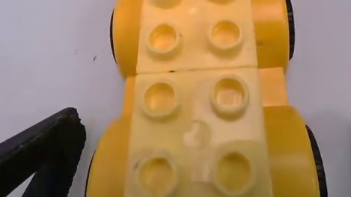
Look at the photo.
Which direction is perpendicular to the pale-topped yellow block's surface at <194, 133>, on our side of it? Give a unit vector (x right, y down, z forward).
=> (-0.17, -0.28, -0.94)
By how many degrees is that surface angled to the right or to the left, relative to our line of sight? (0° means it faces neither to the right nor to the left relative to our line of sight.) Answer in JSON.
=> {"direction": "left", "degrees": 7}
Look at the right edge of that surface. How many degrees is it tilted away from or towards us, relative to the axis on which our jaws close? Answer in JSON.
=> {"direction": "towards", "degrees": 2}
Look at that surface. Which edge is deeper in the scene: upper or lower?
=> The upper edge.
